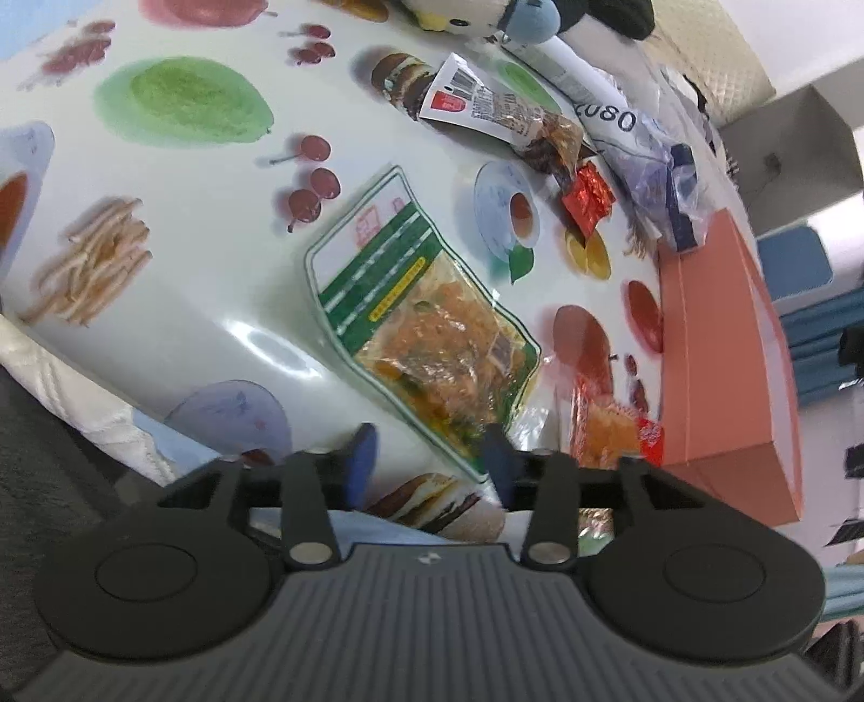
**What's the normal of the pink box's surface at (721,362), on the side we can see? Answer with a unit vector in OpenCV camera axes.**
(-0.76, -0.54, -0.35)

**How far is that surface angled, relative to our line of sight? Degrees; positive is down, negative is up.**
-34

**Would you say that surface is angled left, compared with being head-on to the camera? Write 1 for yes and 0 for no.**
1

